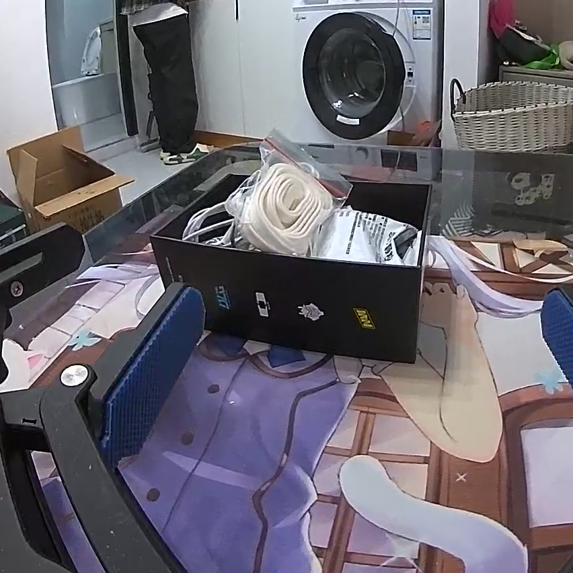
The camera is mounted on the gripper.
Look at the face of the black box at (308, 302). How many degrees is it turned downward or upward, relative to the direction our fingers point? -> down by 5 degrees
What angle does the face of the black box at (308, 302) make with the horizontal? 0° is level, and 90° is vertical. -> 89 degrees
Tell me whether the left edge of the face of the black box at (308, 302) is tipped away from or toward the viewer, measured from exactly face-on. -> away
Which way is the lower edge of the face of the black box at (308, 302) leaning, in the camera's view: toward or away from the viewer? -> away
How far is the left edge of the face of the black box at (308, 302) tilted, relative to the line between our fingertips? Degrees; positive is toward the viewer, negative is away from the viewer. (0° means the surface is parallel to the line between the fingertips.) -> -10
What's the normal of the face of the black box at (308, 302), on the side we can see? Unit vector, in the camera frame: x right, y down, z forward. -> (-0.34, 0.57, -0.75)
